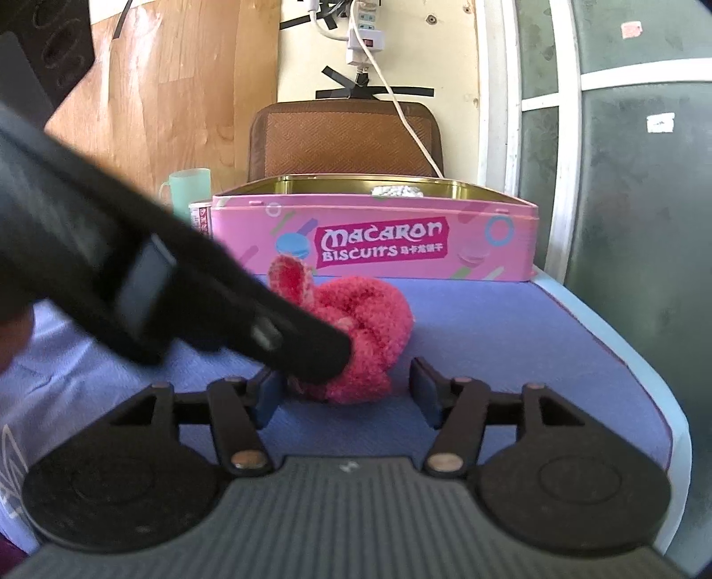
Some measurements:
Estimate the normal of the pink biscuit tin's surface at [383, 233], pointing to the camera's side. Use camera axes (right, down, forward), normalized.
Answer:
(-0.02, 0.42, -0.91)
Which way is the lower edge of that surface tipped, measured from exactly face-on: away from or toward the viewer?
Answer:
Away
